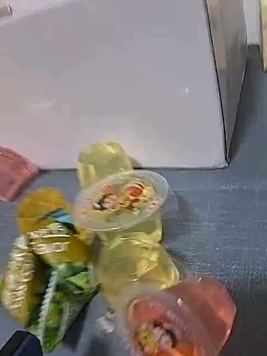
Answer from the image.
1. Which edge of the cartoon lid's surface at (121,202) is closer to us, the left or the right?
The right edge
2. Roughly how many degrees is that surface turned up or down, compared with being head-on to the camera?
52 deg up
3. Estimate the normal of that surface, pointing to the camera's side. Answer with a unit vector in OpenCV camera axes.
[-0.29, -0.79, -0.54]
